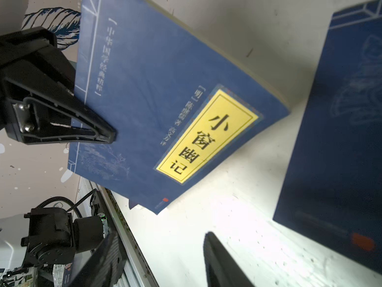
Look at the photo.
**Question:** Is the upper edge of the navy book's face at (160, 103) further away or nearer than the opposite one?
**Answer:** nearer

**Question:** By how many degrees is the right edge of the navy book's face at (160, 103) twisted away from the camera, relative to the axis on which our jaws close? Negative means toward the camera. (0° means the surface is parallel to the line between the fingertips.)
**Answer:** -16

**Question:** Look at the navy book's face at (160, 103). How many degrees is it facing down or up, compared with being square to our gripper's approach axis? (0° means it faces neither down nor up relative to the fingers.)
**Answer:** down by 16°

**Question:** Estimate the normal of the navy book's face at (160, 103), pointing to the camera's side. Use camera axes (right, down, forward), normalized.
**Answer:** (-0.14, 0.64, -0.75)

